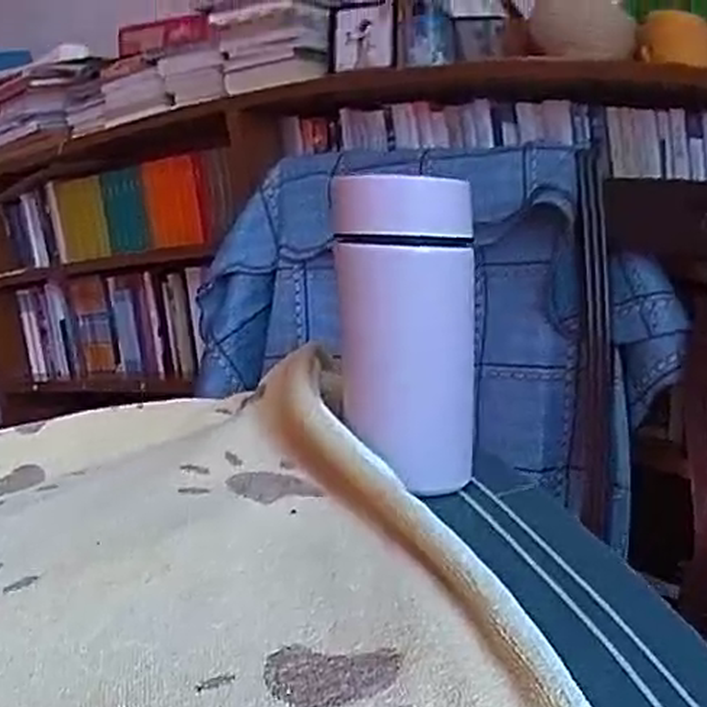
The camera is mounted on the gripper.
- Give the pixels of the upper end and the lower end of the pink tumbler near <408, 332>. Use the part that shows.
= <399, 173> and <412, 494>
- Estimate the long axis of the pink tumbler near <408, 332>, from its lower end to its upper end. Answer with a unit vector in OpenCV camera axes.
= x=-0.03, y=-0.98, z=-0.20
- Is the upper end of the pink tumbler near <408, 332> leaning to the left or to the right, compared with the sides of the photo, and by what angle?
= To the left by 2 degrees.
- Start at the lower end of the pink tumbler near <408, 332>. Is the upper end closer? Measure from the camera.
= Yep.
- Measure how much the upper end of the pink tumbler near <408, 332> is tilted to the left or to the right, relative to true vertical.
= 0 degrees.
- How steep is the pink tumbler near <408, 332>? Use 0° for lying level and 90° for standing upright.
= 89 degrees.
